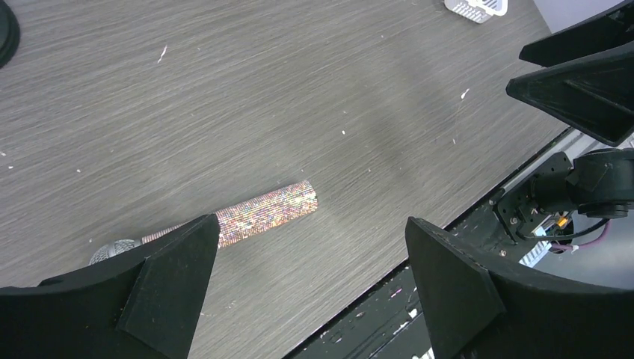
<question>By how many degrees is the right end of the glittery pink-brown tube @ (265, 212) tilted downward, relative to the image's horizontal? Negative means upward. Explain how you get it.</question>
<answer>Ends: right (315, 193); left (213, 233)
Result: -22</answer>
